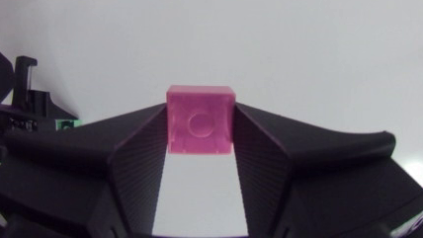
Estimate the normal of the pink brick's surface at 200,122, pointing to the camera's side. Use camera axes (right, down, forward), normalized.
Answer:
(0.01, 0.30, -0.95)
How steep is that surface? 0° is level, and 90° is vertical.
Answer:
14°.
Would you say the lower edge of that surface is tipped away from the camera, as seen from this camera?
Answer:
Yes.
